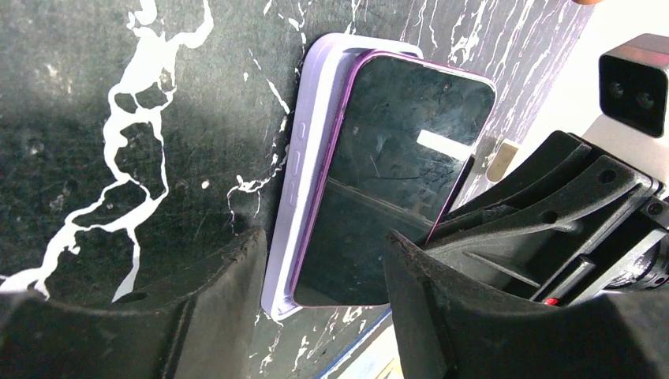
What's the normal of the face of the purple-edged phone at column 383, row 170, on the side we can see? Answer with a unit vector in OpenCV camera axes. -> [0.25, 0.54, -0.80]
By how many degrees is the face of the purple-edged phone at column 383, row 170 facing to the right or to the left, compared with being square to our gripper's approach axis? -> 14° right
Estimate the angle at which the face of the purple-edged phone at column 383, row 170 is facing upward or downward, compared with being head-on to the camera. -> 33° down
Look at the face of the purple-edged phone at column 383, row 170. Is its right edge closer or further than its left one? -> Further
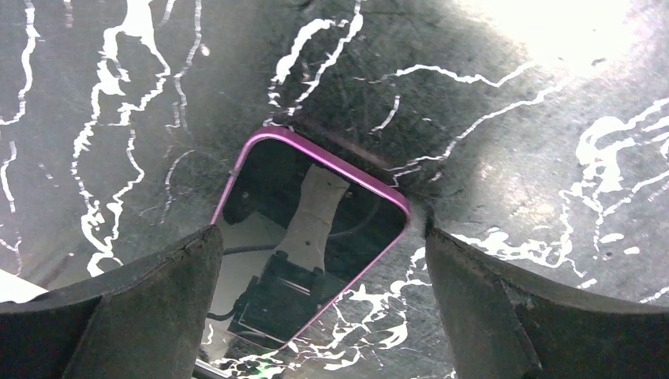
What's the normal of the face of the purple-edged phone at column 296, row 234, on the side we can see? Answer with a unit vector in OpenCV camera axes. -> [-0.17, 0.61, -0.78]
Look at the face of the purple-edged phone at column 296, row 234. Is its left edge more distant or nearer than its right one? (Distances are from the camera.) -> More distant
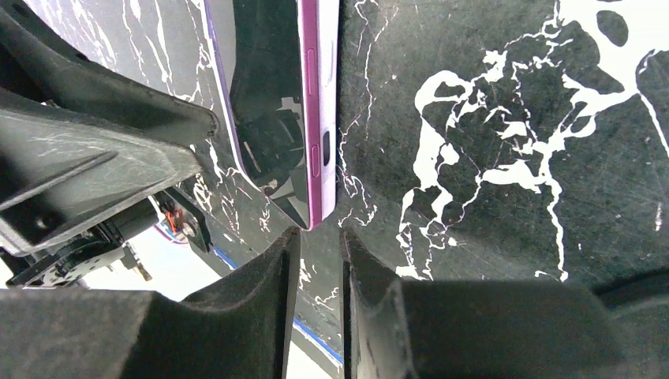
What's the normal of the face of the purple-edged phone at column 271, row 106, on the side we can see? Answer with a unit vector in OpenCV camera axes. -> [-0.69, 0.45, -0.57]
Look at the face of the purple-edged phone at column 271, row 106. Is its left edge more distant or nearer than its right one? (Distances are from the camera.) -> More distant
